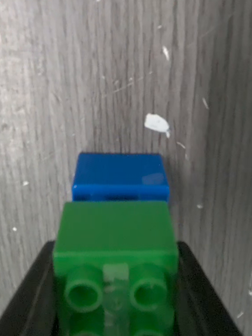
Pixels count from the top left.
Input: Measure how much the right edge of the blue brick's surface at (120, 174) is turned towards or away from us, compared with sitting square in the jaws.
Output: 2° away.
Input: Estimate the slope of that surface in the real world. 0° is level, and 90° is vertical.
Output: 88°.
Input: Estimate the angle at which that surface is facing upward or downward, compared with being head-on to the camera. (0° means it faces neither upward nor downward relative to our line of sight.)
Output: 54° up.
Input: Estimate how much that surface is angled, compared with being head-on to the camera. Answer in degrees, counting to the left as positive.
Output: -3
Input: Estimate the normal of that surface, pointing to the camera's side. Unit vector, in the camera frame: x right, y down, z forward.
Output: (0.04, -0.82, -0.57)
